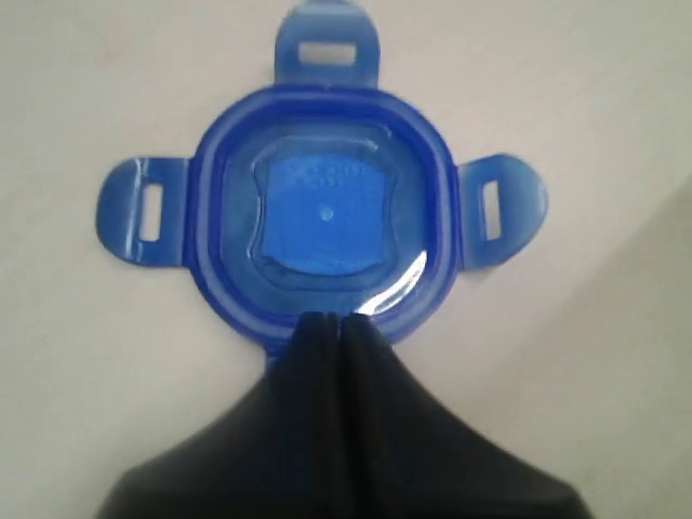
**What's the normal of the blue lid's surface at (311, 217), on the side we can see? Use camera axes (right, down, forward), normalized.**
x=0.04, y=-0.18, z=-0.98

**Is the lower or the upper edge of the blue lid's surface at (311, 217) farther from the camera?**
the upper edge

